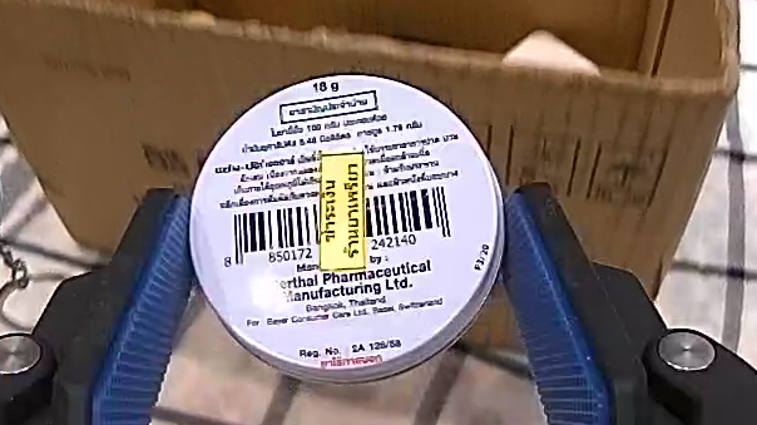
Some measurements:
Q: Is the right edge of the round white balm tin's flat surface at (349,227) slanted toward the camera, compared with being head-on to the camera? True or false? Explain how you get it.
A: Normal (right, down, forward): [-0.12, -0.28, -0.95]
Result: true
